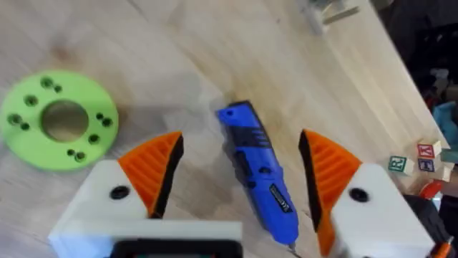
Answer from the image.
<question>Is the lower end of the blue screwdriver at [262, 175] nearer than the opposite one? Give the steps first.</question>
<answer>Ends: lower [295, 257]; upper [233, 103]
Axis, upper to lower (right, down, forward): (0.37, 0.90, 0.21)
Result: no</answer>
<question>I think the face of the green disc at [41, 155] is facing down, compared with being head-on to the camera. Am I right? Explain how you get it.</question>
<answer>Normal (right, down, forward): (0.47, 0.08, -0.88)
Result: yes</answer>
